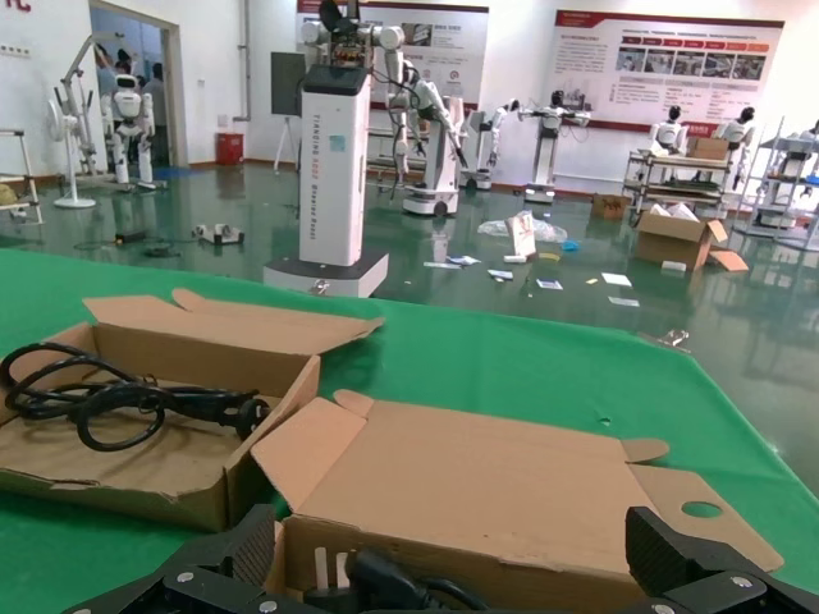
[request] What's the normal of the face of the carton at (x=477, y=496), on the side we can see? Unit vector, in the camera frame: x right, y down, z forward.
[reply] (0.13, -0.98, -0.15)
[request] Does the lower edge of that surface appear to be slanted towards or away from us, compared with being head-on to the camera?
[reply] towards us
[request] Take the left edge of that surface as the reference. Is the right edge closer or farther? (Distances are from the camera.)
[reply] farther
